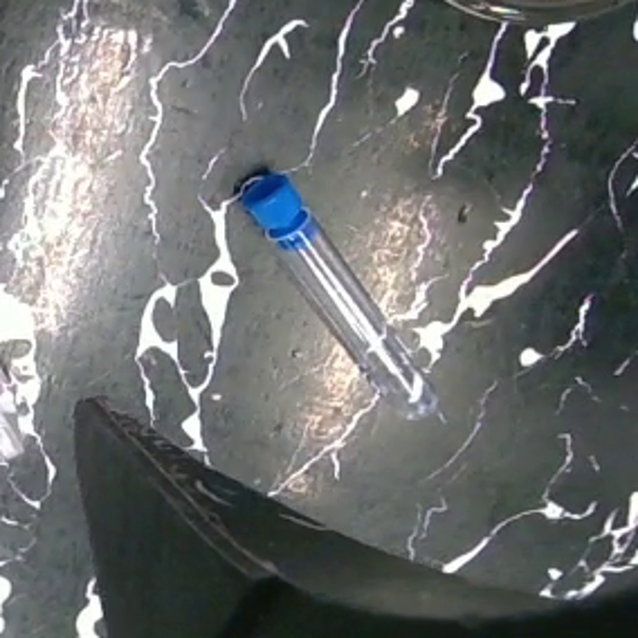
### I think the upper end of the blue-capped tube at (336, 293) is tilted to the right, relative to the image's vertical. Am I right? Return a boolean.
false

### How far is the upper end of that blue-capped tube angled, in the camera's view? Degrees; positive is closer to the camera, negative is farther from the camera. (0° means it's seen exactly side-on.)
41

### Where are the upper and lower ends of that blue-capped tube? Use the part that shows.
(252, 178) and (425, 416)

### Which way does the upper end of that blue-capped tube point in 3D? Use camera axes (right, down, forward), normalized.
x=-0.43, y=-0.63, z=-0.65

